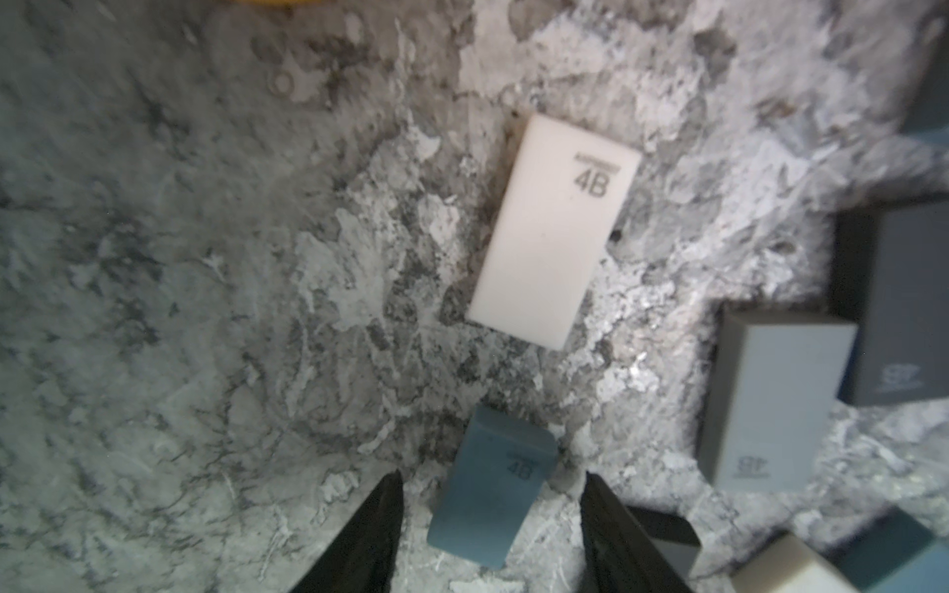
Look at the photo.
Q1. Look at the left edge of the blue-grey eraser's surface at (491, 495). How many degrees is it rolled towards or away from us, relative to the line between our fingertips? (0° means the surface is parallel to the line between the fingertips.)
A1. 4° away

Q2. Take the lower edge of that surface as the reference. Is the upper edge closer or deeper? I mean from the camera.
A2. closer

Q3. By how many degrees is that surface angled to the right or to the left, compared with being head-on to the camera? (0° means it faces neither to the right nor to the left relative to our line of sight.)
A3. 4° left

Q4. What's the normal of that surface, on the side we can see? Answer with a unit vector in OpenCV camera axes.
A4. x=-0.09, y=0.28, z=-0.96

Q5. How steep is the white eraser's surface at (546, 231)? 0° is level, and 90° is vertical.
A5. 1°

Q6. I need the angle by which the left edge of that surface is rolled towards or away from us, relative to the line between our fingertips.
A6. 4° away

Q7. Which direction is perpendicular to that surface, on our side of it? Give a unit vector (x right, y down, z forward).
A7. x=-0.11, y=0.30, z=-0.95

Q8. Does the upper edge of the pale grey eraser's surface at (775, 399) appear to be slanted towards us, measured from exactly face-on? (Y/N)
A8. Y

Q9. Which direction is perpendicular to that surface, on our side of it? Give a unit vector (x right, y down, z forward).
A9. x=-0.07, y=0.28, z=-0.96

